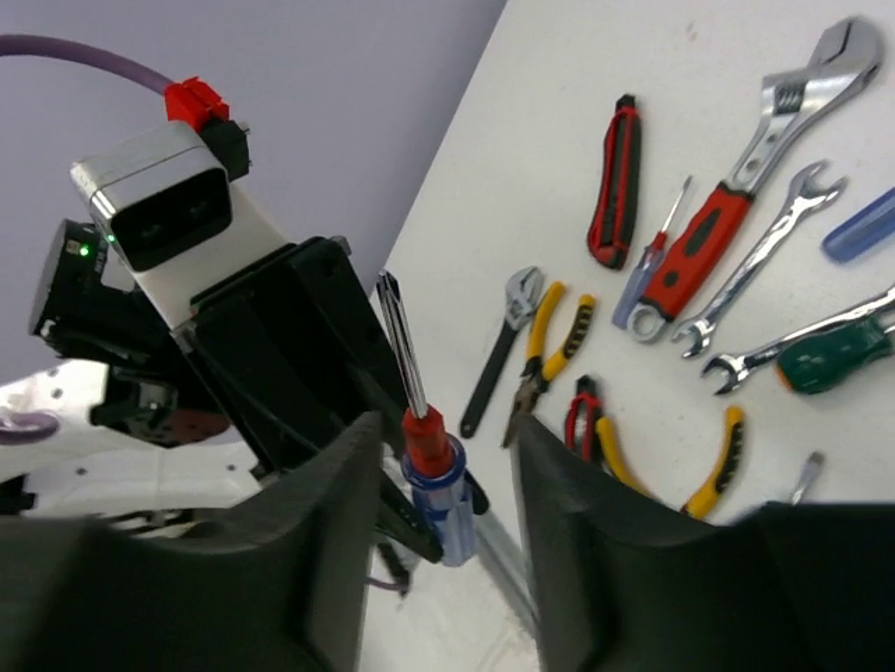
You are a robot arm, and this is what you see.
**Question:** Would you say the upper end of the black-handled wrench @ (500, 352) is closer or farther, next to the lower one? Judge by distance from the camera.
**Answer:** closer

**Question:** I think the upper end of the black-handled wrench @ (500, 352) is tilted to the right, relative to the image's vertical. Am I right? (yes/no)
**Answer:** yes

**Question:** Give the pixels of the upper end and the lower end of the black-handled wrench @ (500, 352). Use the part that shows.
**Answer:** (535, 267) and (464, 437)

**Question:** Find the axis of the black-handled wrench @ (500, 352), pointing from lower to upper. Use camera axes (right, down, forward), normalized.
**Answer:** x=0.36, y=-0.91, z=-0.21

